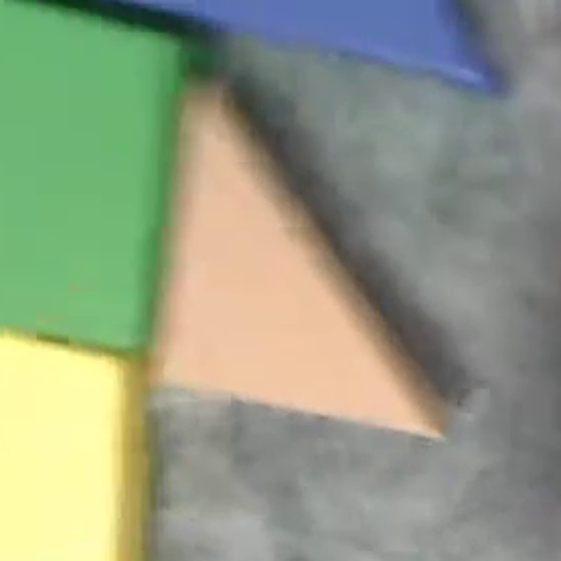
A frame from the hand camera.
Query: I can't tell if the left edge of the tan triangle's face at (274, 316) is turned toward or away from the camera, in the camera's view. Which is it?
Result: away from the camera
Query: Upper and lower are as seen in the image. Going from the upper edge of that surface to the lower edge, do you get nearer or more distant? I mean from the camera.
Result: more distant
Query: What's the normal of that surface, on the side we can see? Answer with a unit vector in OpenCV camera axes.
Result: [-0.35, 0.14, -0.93]
